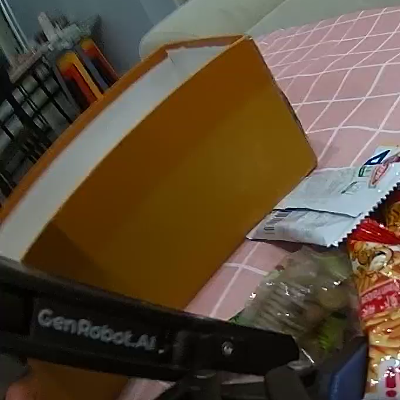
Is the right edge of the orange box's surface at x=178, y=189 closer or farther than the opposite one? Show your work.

Normal (right, down, forward): x=0.36, y=0.25, z=-0.90
Result: Farther.

